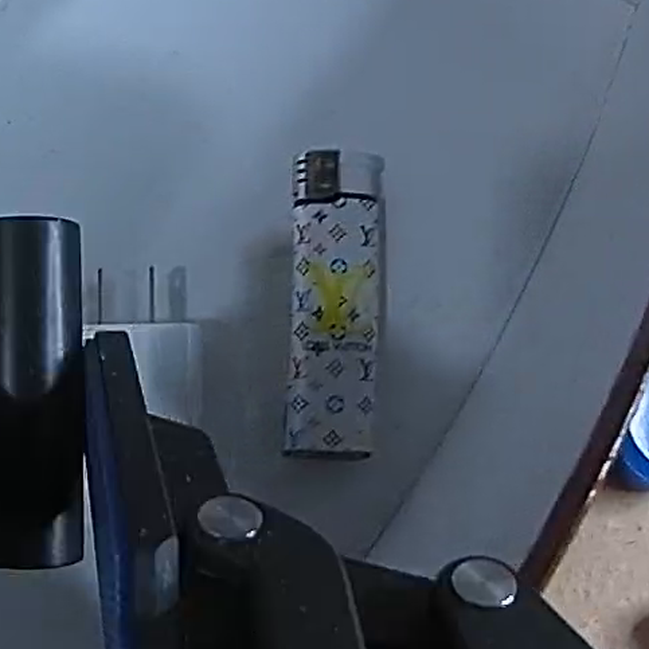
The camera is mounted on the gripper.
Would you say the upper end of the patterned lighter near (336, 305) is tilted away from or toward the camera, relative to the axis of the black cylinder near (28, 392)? Away from the camera
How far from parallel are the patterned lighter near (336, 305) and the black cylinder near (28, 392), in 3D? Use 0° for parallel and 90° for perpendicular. 11 degrees
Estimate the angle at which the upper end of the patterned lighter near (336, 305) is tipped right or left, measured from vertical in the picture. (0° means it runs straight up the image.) 1 degree right
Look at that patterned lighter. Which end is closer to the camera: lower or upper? The lower end
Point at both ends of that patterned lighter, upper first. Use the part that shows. (334, 150) and (330, 460)
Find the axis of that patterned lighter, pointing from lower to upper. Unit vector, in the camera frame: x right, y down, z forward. [0.01, -0.97, 0.25]
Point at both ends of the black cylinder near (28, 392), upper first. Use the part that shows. (29, 215) and (27, 569)
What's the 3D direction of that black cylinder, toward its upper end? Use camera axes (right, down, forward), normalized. [-0.06, -1.00, 0.06]
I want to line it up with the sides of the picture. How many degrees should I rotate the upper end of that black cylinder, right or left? 0 degrees
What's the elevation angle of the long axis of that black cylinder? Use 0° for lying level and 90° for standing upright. 9 degrees
